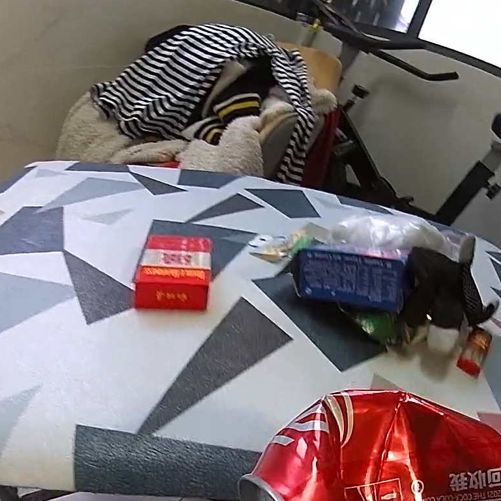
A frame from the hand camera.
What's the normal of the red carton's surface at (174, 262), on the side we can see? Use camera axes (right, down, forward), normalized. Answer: [0.18, -0.89, -0.41]
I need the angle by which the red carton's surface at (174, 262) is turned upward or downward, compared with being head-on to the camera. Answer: Up by 63 degrees
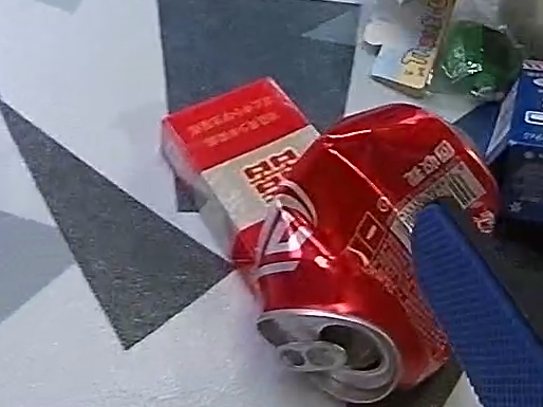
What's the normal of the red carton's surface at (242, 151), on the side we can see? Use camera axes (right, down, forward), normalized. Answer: [0.16, -0.55, -0.82]
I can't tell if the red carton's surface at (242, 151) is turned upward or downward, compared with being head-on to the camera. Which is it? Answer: Up
